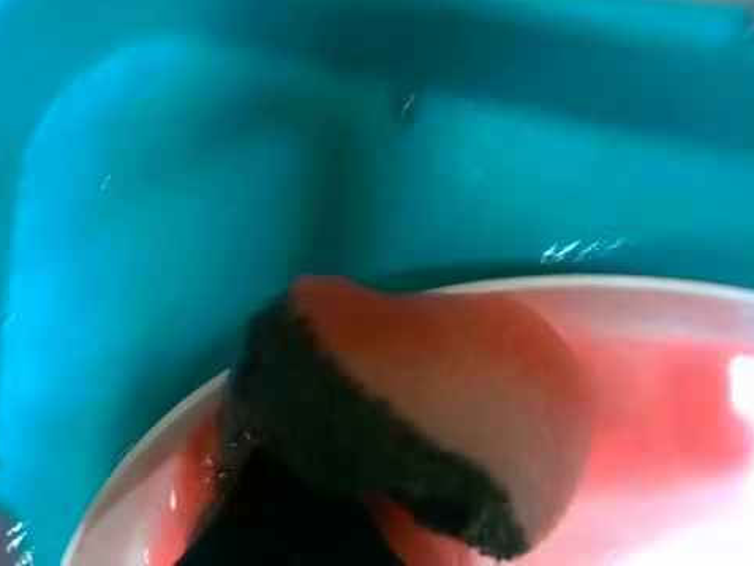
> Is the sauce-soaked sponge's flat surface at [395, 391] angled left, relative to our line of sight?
No.
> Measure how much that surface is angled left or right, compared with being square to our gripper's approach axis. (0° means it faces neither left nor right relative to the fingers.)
10° right.
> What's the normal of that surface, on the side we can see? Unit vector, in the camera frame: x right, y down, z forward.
[0.29, -0.21, -0.93]
